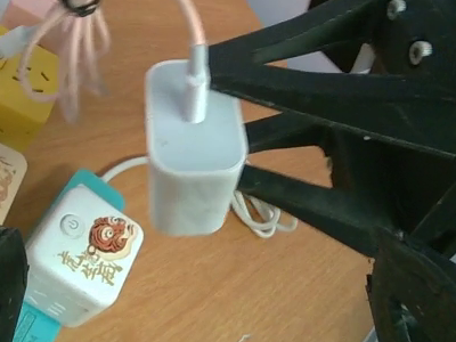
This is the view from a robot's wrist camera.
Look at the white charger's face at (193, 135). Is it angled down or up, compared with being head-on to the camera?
Up.
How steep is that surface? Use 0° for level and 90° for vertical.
37°.
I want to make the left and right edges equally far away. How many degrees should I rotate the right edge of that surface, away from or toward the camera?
0°.
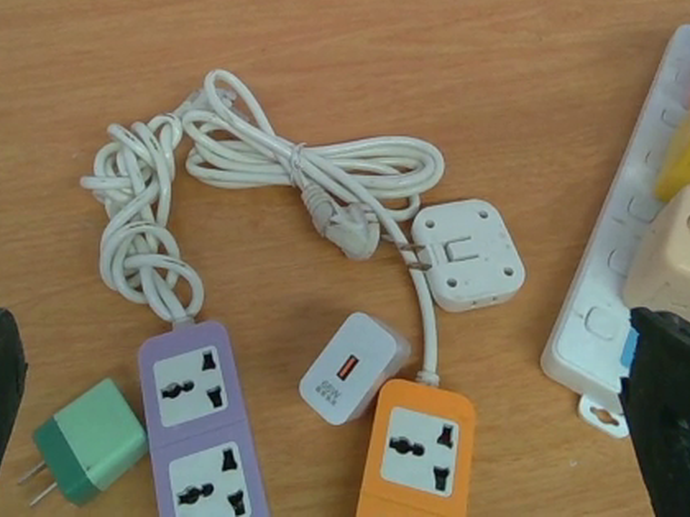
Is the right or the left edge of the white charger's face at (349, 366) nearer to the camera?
Right.
